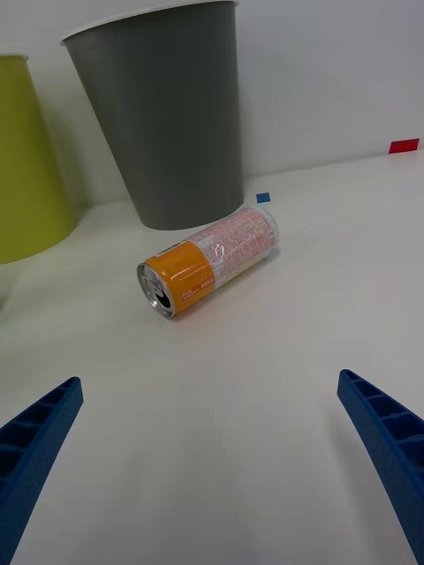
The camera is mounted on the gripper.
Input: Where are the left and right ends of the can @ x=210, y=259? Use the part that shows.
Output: x=147, y=298 and x=274, y=220
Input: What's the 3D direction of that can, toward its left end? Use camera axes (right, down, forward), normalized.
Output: (-0.74, 0.49, -0.46)
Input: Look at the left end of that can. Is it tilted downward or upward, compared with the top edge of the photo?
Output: Down.
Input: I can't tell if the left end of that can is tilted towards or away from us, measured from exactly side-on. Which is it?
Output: Towards.
